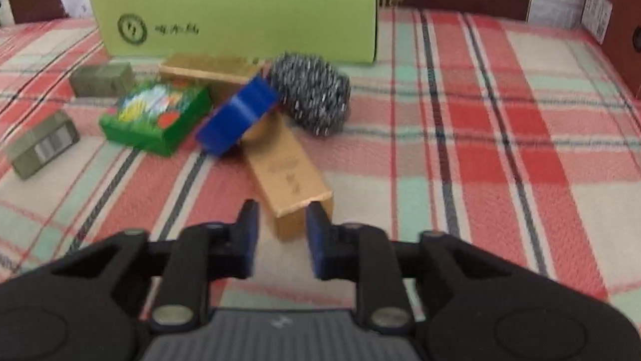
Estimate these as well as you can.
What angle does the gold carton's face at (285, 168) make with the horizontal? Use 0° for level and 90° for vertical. 3°
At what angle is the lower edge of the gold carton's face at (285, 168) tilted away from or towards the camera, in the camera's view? 45° towards
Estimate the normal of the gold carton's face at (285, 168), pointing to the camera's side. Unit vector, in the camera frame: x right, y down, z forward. [-0.05, -0.69, -0.73]
